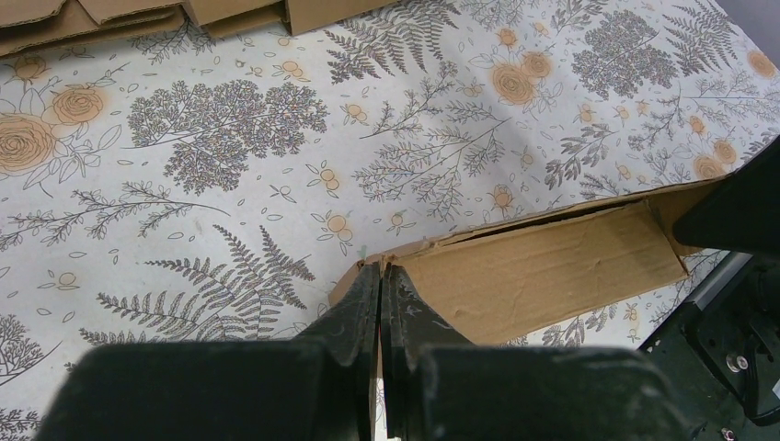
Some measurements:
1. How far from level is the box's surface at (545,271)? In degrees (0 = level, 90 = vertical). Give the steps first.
Normal (right, down, forward): (0.25, -0.29, -0.92)
Up: (0.25, -0.35, -0.91)
Result: 3 degrees
